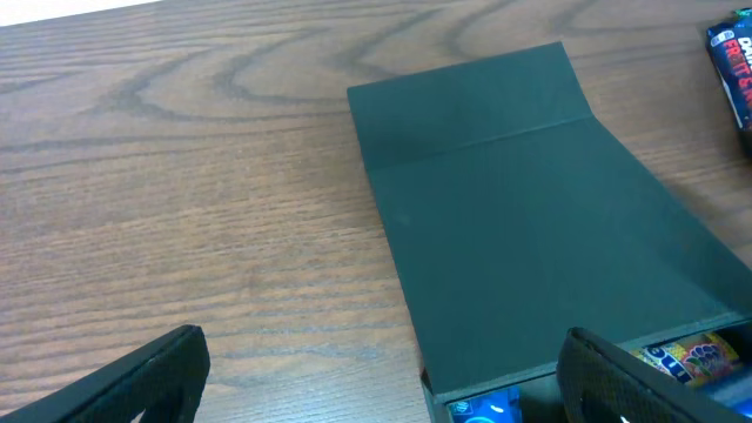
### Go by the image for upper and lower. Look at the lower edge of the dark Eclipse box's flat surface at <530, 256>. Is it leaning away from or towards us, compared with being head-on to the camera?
Towards

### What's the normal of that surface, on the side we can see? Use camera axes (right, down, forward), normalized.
(-0.07, -0.65, -0.76)

